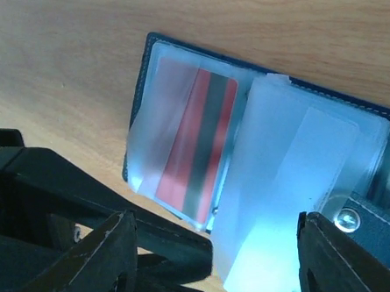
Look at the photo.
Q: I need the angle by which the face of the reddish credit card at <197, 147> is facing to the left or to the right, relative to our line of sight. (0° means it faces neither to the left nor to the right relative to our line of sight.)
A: left by 36°
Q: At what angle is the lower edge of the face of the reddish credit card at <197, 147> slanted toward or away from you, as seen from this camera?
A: away by 13°
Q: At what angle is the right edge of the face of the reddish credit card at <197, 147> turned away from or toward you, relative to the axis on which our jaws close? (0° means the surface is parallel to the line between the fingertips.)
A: toward by 32°
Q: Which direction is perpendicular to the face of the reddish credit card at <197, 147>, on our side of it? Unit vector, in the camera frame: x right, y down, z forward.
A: [-0.58, 0.18, -0.79]
